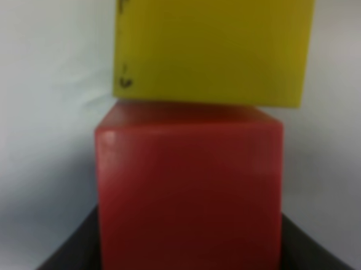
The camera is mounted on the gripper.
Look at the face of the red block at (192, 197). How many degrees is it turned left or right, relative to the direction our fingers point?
2 deg right.
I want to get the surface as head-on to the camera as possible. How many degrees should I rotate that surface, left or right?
Turn it 8 deg left.
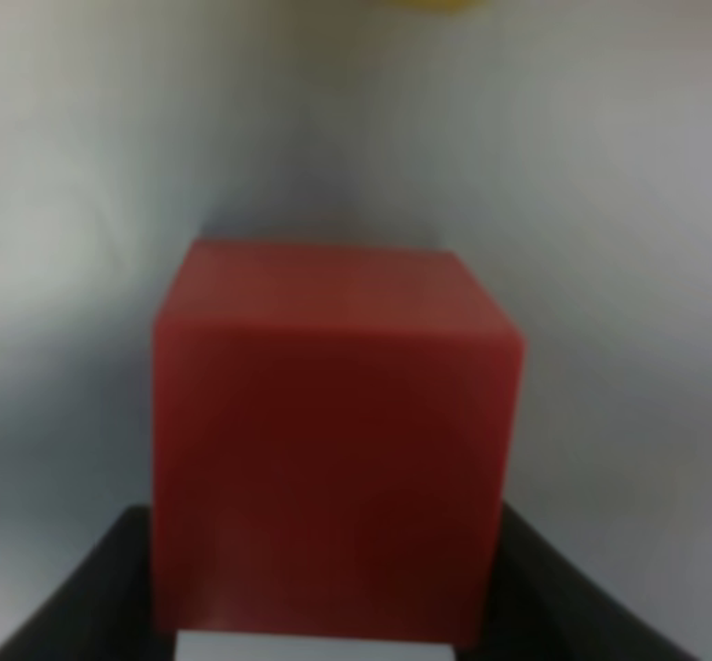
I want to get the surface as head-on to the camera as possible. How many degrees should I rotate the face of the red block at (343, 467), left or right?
Turn it 5 deg left.
